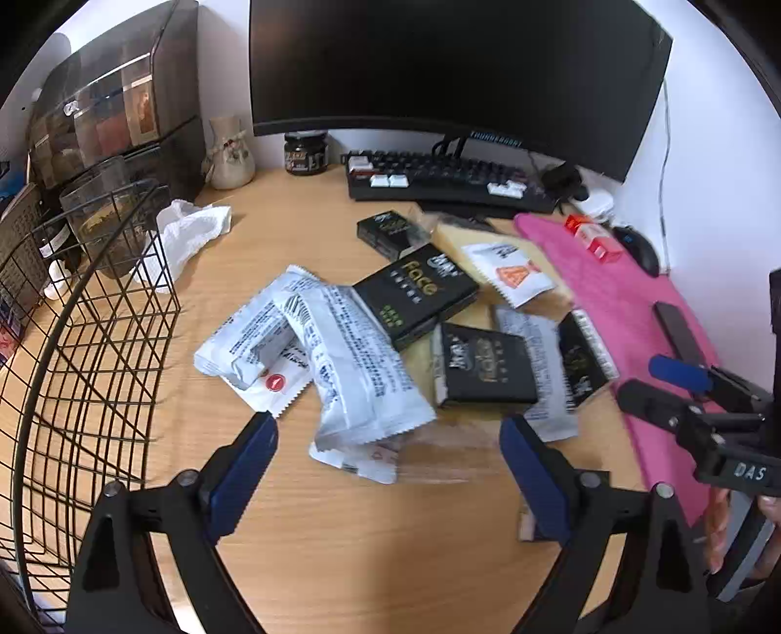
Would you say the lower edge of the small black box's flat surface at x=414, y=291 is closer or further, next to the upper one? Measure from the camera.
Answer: closer
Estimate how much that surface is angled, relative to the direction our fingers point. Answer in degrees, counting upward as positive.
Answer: 41
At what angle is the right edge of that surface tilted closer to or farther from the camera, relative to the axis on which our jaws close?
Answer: 5 deg closer to the camera
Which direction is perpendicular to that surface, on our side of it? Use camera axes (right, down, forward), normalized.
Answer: (-0.06, -0.48, -0.88)
